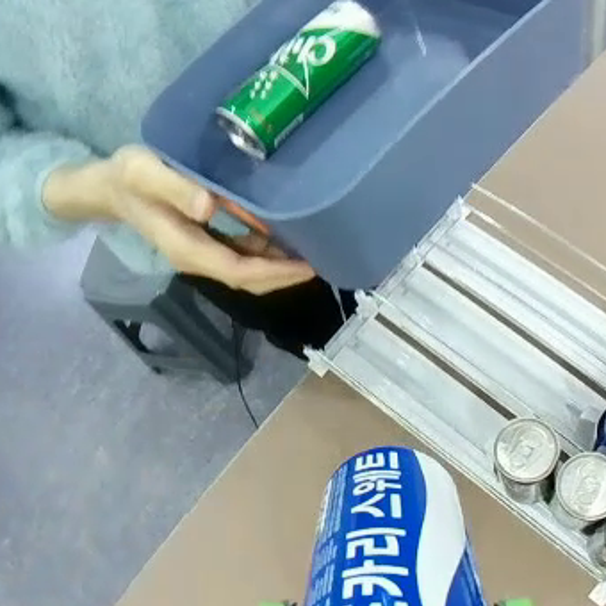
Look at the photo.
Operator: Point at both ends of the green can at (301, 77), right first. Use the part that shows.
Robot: (372, 15) and (233, 142)
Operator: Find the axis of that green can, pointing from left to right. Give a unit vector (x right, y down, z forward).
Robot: [0.66, -0.75, 0.11]
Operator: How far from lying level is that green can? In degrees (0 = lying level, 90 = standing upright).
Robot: 1°
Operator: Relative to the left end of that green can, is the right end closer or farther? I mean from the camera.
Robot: Farther
